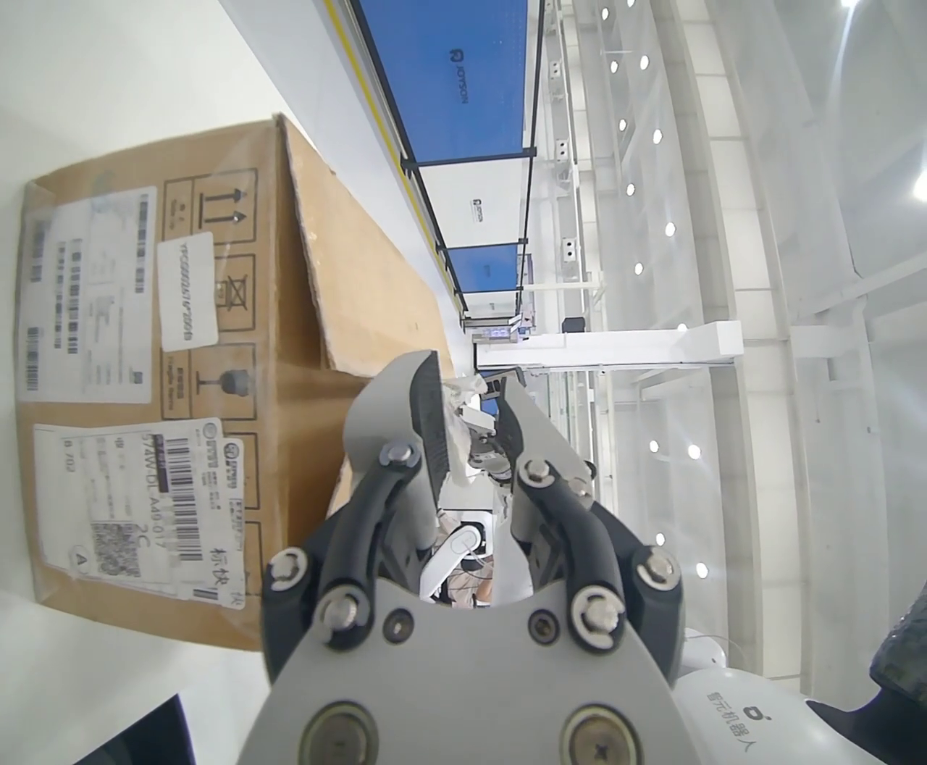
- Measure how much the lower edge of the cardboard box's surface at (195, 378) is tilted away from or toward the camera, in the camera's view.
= Toward by 1 degree
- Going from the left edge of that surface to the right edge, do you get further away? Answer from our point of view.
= No
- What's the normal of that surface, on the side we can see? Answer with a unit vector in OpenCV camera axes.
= x=-0.12, y=0.00, z=-0.99
